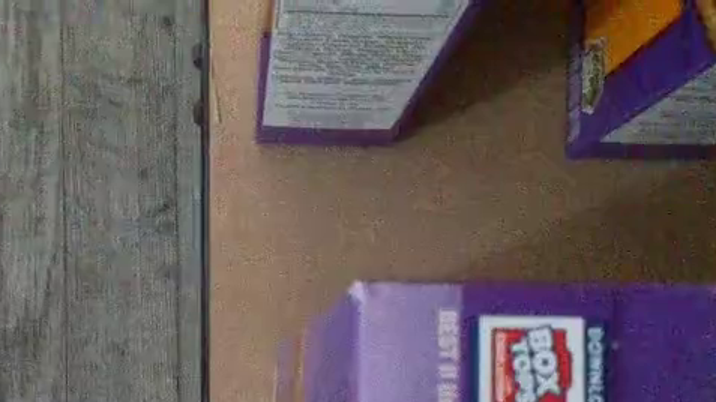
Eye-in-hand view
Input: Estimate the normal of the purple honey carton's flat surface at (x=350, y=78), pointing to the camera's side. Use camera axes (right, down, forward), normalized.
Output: x=-0.01, y=0.98, z=-0.19
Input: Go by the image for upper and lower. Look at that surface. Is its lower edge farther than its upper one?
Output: yes
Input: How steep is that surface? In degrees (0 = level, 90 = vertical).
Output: 90°
